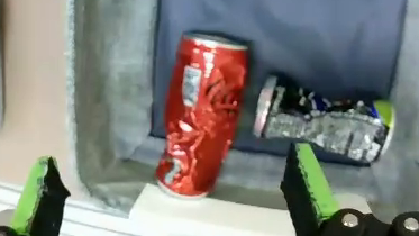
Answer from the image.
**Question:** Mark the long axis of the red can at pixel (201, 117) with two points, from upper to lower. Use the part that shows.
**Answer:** (217, 37) and (183, 196)

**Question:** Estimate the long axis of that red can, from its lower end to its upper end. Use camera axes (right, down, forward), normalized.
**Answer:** (0.21, -0.94, -0.26)

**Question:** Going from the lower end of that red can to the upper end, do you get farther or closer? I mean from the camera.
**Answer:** Closer

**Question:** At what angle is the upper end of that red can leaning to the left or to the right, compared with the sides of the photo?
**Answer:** Right by 12°

